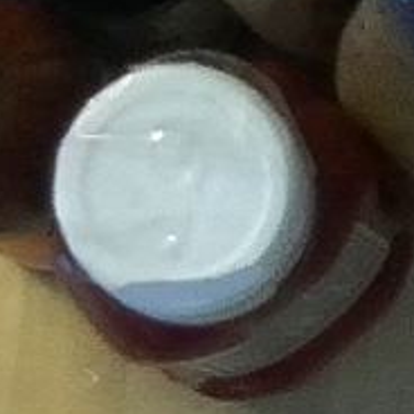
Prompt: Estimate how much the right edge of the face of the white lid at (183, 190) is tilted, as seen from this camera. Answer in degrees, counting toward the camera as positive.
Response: 8

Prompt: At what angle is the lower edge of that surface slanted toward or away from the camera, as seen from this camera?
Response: 6 degrees toward the camera

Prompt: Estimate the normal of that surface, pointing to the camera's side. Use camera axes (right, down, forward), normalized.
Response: x=-0.12, y=-0.10, z=-0.99

